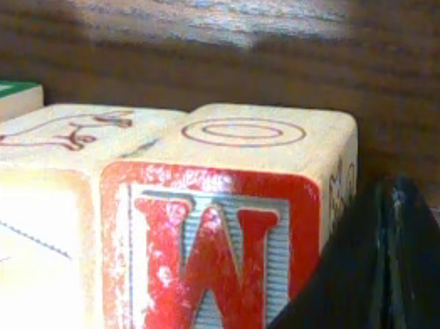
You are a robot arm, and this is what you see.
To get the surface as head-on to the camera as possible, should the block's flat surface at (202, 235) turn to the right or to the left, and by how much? turn it 24 deg right
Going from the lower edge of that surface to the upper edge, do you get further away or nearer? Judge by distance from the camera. nearer
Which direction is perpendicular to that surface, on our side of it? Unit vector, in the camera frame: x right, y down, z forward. (-0.35, 0.31, -0.88)
